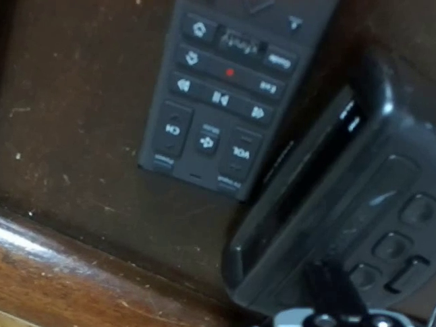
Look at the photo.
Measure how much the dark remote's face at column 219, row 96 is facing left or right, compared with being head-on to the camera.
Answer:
8° left.
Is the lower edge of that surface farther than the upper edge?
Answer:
Yes.
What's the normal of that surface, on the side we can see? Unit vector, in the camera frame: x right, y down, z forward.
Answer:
x=-0.14, y=0.51, z=-0.85
